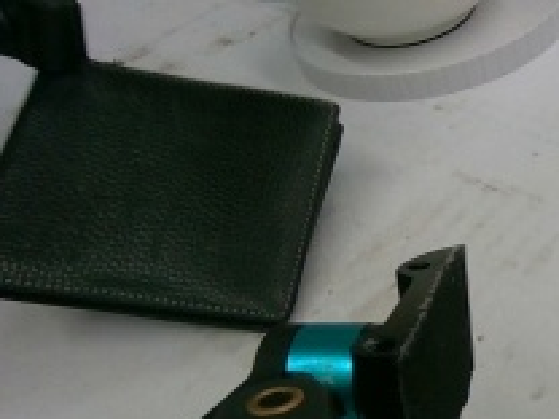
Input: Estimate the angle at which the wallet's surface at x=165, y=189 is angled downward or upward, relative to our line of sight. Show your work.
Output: Normal (right, down, forward): (-0.18, -0.39, -0.90)
Result: 25° upward.
